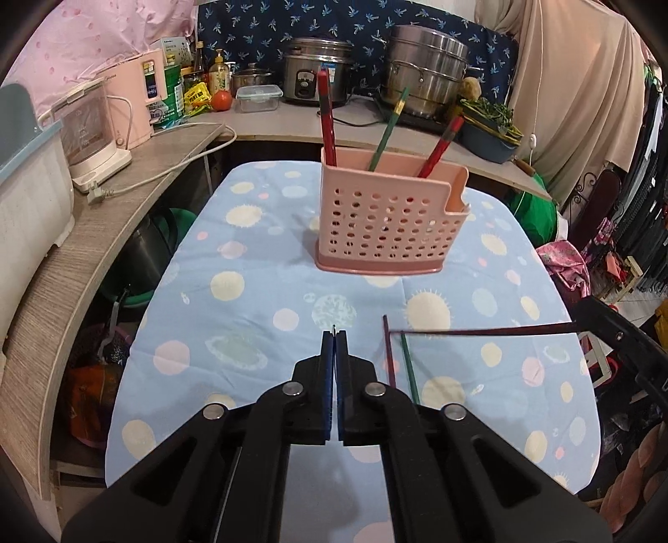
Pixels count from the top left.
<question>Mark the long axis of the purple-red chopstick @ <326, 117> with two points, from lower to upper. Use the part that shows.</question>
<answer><331, 166> and <321, 69></answer>
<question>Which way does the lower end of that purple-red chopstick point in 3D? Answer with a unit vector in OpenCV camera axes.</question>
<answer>[0.06, 0.41, 0.91]</answer>
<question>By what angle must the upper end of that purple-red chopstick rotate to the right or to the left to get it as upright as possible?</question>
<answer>Turn it 9 degrees right</answer>
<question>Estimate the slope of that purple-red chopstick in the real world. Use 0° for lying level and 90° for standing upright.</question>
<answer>71 degrees</answer>
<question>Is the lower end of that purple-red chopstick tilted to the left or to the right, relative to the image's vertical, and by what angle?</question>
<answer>6 degrees right</answer>
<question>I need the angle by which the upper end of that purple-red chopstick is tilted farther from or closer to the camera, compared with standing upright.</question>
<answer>17 degrees closer</answer>
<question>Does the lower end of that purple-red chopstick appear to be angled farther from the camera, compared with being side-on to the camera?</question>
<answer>Yes</answer>
